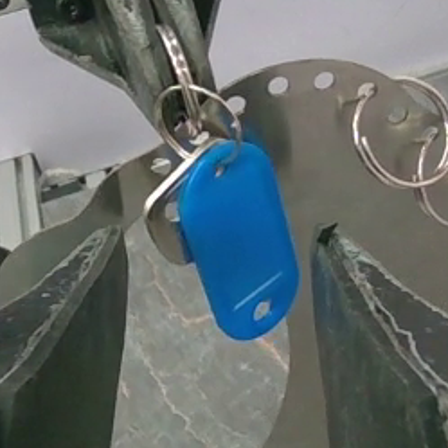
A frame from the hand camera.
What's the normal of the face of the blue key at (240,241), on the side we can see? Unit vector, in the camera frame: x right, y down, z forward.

x=0.27, y=0.28, z=-0.92

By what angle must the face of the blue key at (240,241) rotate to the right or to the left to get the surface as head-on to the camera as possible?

turn it left by 18°

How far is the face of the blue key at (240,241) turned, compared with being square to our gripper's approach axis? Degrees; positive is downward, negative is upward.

-39

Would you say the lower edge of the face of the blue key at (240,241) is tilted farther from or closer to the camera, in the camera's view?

farther

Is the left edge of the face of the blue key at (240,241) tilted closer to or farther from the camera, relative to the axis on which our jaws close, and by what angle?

closer by 16°

